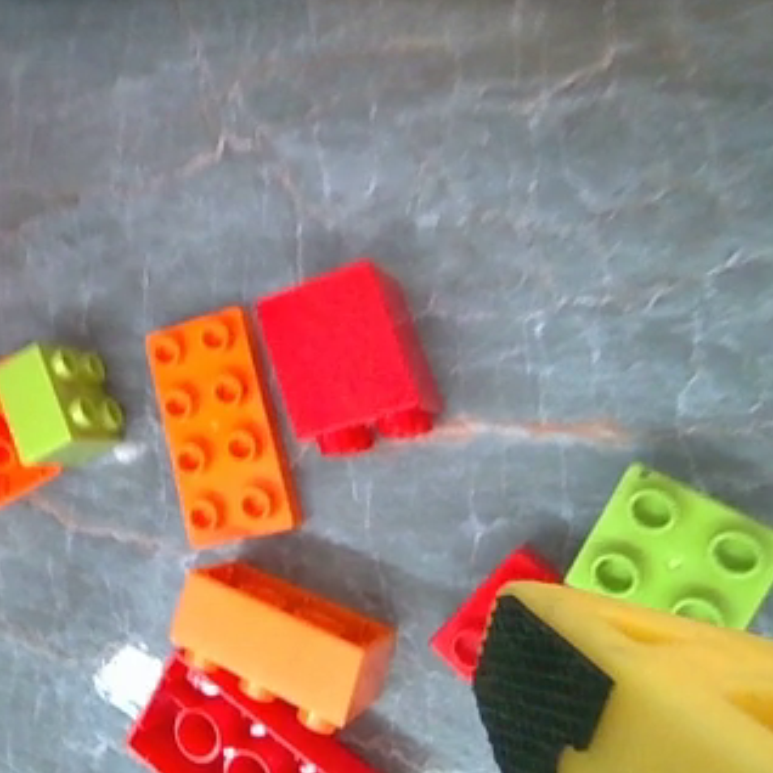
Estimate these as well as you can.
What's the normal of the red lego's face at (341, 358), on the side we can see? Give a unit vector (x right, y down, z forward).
x=-0.24, y=-0.07, z=-0.97
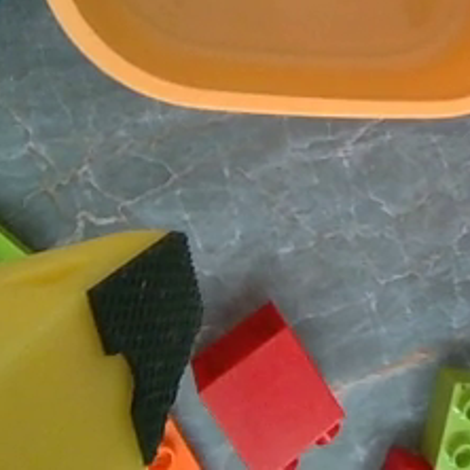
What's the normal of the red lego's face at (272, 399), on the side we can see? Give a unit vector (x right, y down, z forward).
x=0.11, y=0.18, z=-0.98
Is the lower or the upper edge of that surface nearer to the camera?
Upper
